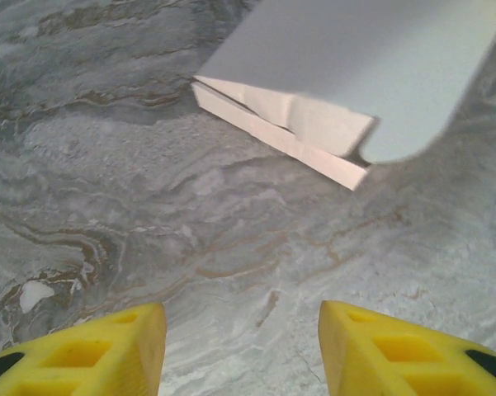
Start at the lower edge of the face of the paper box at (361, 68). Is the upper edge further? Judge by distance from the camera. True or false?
True
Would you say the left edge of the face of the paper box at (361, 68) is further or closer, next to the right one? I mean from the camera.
Further
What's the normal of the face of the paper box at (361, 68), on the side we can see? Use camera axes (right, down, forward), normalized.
[-0.36, -0.48, -0.80]
